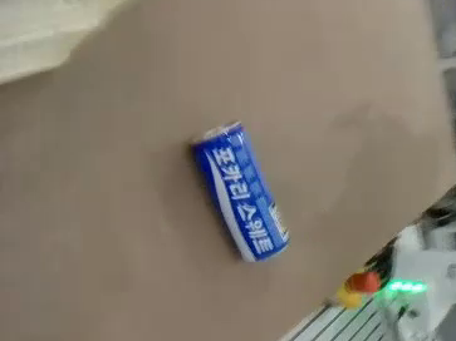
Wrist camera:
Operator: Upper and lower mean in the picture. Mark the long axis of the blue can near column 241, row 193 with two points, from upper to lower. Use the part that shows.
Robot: column 216, row 128 and column 267, row 257
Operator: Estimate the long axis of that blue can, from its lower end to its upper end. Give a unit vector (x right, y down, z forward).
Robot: [-0.37, -0.91, -0.19]
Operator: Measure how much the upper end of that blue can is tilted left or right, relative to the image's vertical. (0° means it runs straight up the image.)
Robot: Left by 22 deg
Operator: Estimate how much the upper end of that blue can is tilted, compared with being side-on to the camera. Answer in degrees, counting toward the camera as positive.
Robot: 14
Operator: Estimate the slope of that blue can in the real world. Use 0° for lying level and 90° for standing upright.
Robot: 1 deg
